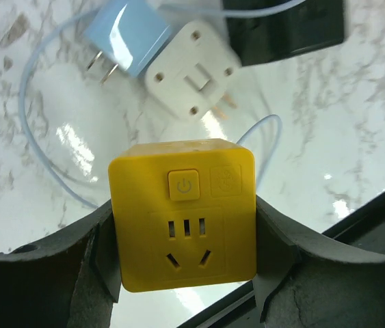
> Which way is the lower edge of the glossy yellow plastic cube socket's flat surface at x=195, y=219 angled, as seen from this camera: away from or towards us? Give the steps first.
Normal (right, down, forward): [0.08, 0.12, -0.99]
Result: away from us
